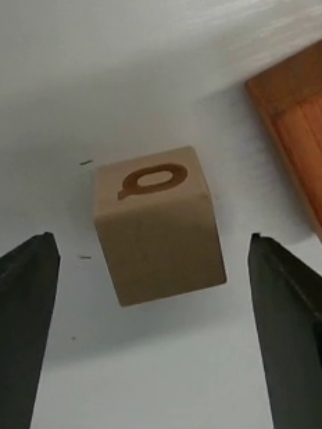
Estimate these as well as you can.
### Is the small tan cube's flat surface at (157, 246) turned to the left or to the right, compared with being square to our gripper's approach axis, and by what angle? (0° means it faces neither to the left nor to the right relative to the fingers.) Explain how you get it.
Normal (right, down, forward): x=0.09, y=0.48, z=-0.87
Fingers: x=0.01, y=-0.80, z=0.59
Result: right by 6°

